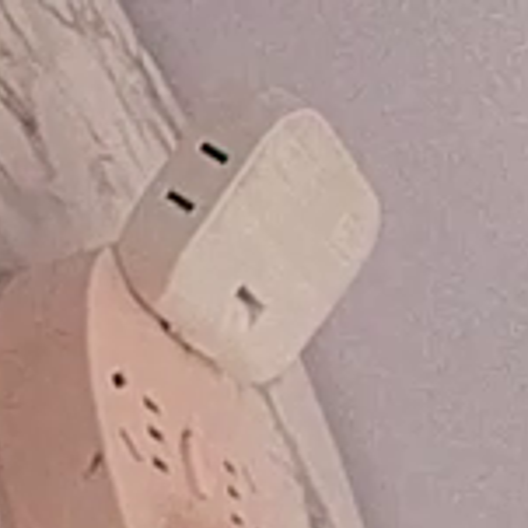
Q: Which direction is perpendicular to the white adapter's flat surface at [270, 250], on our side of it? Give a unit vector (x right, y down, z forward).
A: (0.69, 0.51, -0.52)
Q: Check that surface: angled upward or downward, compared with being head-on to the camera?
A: down
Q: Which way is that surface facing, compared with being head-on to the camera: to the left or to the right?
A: right
